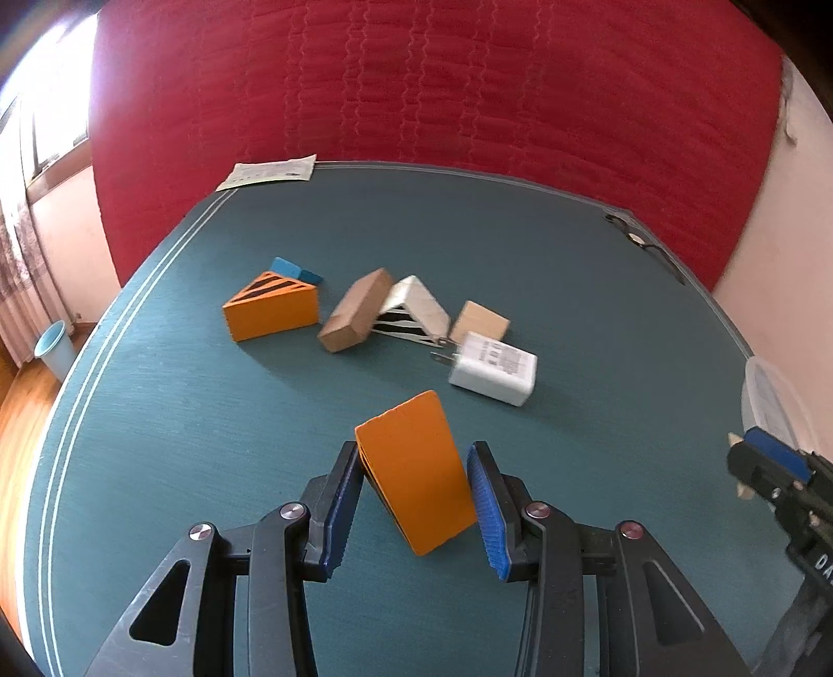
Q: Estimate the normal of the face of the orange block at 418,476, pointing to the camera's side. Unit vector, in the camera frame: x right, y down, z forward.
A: x=0.38, y=-0.03, z=-0.93
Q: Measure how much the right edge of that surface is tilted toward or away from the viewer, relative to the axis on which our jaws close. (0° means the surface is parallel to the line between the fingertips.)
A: Away from the viewer by 22°.
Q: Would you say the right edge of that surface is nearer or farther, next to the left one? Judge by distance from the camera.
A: Farther.
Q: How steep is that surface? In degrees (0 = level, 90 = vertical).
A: 44°.
